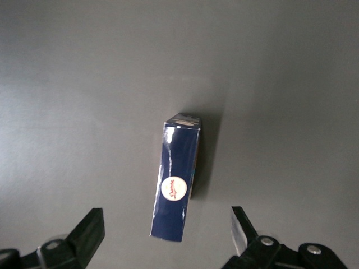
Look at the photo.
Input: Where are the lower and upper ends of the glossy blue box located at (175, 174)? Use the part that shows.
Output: (167, 240) and (182, 114)
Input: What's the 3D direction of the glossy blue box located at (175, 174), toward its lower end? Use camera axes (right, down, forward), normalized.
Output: [-0.12, 0.98, 0.17]
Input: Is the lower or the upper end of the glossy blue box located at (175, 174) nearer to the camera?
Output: upper
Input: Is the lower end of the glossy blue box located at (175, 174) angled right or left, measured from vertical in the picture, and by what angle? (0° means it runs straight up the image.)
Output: left by 7°
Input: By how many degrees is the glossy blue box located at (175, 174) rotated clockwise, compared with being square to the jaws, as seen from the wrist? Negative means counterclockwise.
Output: 8
